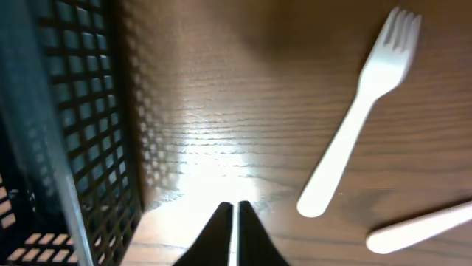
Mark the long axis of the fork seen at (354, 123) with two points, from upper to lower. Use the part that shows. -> (414, 11) and (304, 216)
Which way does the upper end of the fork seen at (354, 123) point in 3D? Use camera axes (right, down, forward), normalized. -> [0.33, -0.89, -0.32]
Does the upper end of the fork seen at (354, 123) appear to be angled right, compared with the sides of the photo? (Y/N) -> Y
